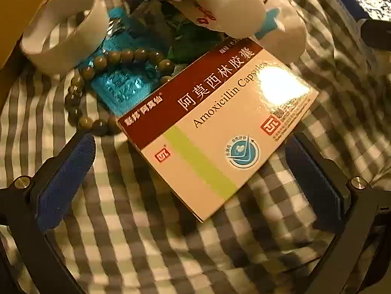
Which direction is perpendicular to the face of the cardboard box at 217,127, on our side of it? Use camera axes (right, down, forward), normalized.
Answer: x=0.02, y=-0.26, z=-0.97
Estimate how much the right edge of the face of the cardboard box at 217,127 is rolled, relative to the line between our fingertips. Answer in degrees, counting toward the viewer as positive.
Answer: 1
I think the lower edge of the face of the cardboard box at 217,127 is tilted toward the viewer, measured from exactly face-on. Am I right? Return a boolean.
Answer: true
